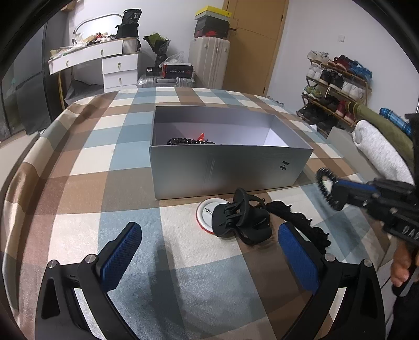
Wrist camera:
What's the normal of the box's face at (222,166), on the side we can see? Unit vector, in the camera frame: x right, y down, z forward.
(0.24, 0.66, -0.71)
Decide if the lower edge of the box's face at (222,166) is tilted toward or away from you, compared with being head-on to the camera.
away
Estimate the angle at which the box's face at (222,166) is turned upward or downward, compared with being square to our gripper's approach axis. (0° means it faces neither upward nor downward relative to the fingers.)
down by 31°
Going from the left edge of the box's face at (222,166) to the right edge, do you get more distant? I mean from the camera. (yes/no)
yes
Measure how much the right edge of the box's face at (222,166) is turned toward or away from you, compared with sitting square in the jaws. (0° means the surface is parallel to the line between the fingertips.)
away by 14°
